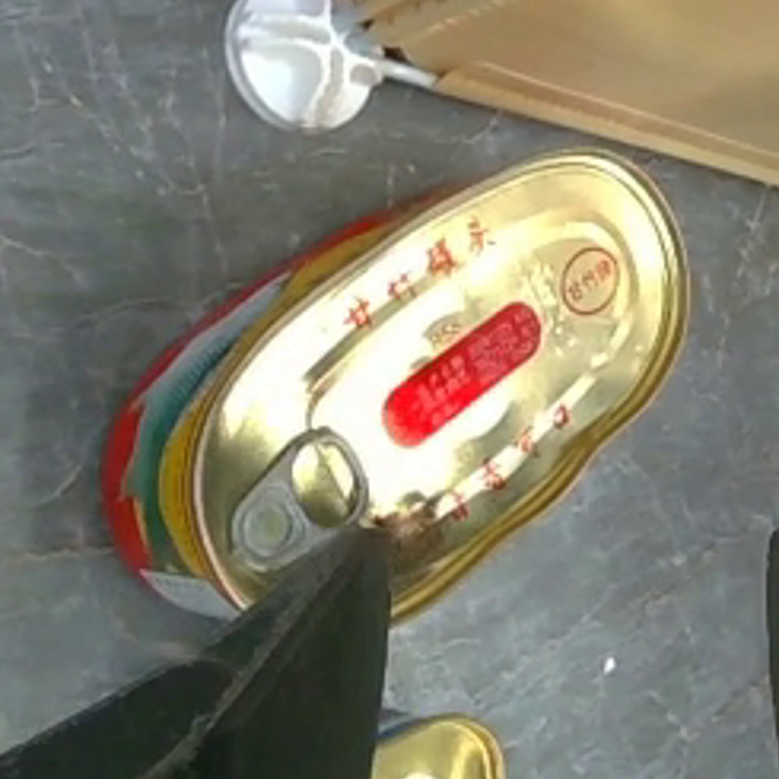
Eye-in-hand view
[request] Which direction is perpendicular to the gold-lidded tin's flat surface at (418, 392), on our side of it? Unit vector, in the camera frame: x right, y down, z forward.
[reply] (0.60, -0.03, -0.80)
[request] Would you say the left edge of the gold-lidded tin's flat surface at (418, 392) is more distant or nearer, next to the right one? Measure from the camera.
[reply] Nearer.
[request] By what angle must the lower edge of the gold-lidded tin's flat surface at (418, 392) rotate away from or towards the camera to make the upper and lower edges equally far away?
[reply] Turn it away from the camera by 2 deg.
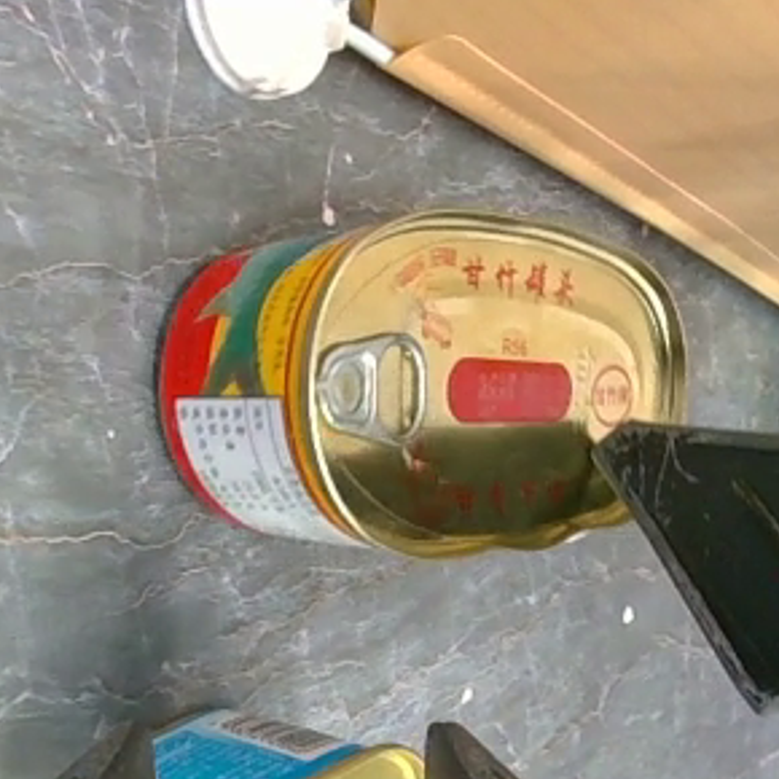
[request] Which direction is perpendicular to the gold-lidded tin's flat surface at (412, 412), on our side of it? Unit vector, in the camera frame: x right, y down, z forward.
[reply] (0.79, -0.01, -0.62)
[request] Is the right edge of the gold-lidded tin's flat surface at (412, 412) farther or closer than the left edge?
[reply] Farther.
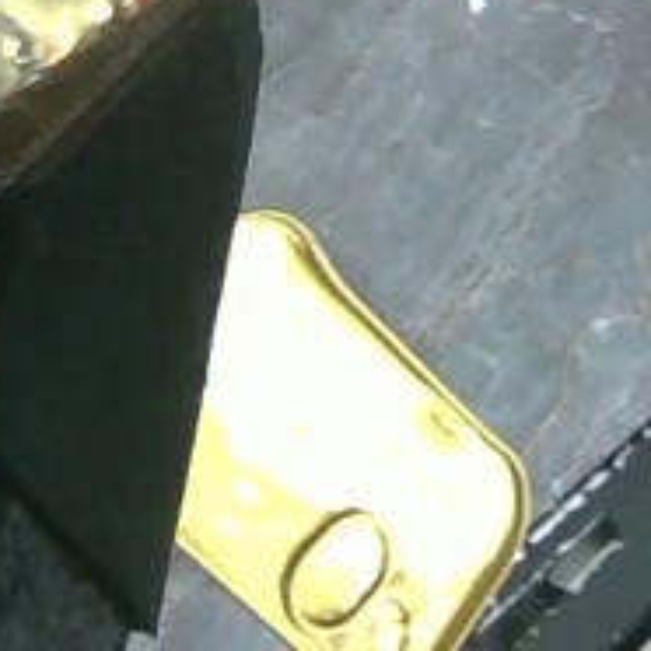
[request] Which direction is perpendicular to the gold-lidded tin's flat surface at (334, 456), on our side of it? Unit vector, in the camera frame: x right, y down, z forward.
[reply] (0.44, 0.18, -0.88)
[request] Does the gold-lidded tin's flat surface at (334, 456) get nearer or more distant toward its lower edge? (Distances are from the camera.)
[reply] More distant.
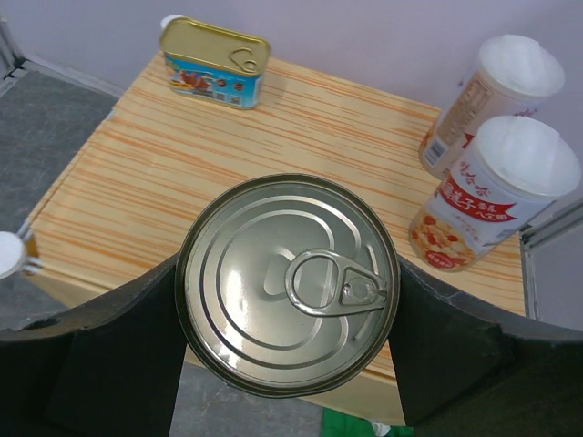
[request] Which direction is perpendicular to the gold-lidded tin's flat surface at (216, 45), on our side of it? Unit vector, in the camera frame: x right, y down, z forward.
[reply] (0.18, -0.48, -0.86)
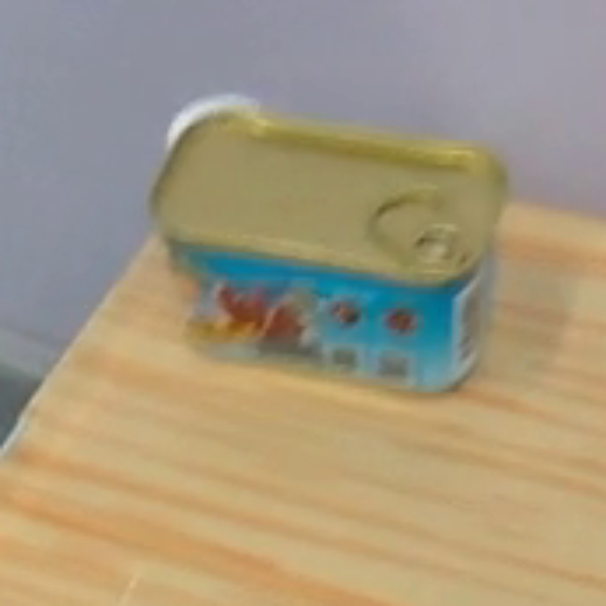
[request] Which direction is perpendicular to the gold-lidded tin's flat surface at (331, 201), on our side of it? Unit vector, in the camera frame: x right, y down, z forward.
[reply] (-0.08, -0.74, -0.67)
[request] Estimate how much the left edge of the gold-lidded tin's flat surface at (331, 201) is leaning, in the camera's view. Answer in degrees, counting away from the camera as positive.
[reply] 6
